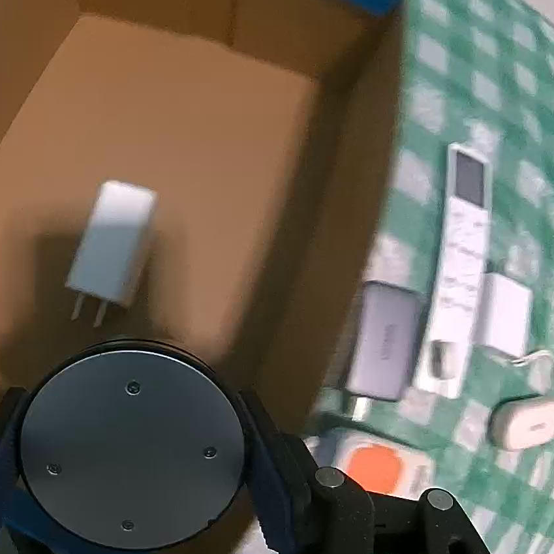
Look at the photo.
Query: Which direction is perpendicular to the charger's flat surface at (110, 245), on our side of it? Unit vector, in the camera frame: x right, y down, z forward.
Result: (0.20, -0.15, -0.97)
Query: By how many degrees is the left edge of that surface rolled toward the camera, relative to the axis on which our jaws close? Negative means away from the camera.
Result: -9
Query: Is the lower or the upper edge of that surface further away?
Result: the upper edge
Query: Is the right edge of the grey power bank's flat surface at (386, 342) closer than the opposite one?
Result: nope
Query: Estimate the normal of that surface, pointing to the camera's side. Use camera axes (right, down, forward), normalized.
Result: (0.20, -0.13, -0.97)
